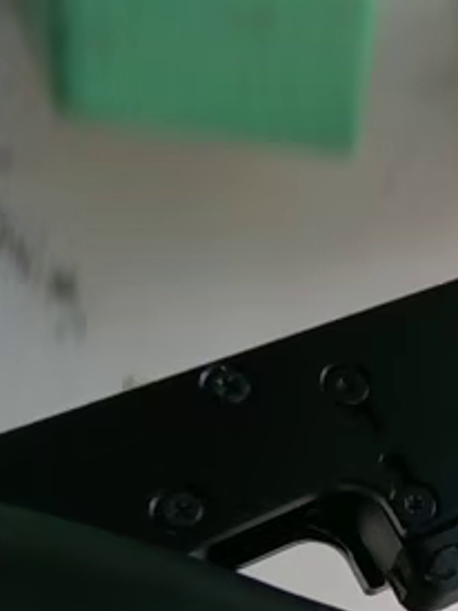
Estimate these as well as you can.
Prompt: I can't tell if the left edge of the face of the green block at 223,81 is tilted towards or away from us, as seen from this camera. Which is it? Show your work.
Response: Normal (right, down, forward): [0.24, 0.51, -0.83]
Result: towards us

